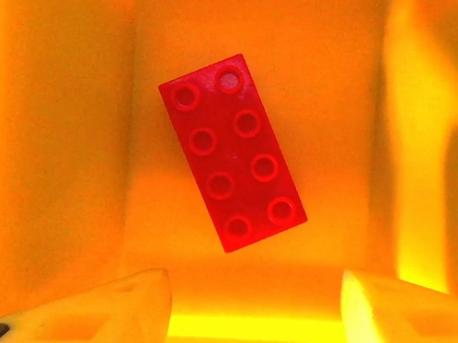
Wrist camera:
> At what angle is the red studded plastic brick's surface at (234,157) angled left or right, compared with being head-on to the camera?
2° right
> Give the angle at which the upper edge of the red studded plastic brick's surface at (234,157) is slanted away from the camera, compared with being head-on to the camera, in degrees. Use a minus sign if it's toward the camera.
-2
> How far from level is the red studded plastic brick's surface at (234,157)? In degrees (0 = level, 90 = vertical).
2°
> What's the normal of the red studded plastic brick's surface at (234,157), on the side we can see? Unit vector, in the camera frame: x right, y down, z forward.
(0.02, 0.08, -1.00)
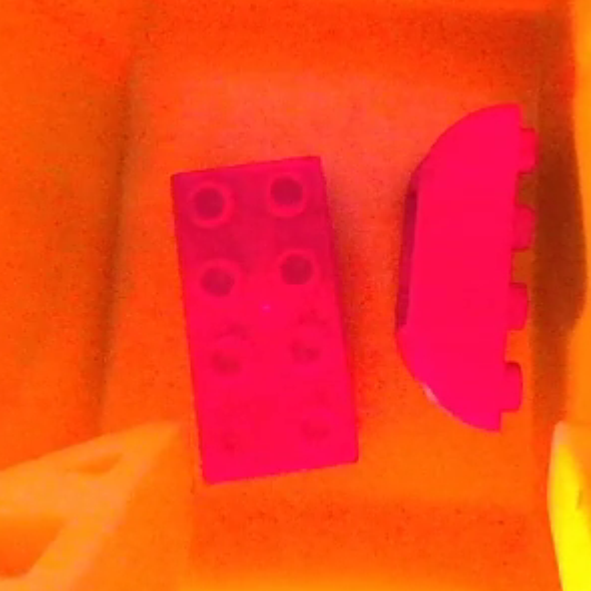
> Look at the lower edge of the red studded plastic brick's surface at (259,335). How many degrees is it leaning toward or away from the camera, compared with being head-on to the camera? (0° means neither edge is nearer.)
4° away from the camera
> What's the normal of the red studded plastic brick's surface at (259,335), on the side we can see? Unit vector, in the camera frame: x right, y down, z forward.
(-0.04, 0.03, -1.00)
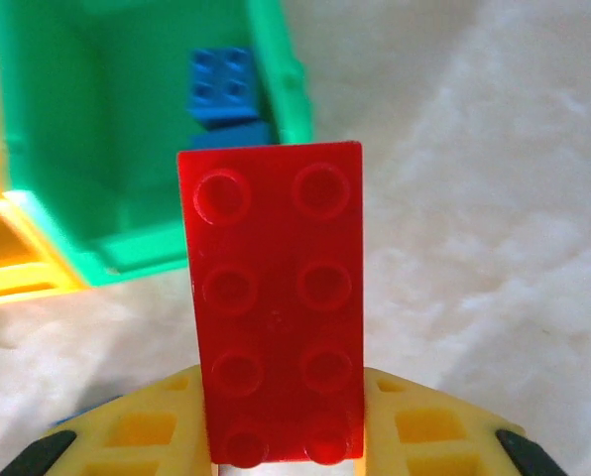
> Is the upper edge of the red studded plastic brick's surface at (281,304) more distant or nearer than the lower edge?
nearer
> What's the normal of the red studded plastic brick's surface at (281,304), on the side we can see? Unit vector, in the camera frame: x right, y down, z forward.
(0.04, 0.18, -0.98)
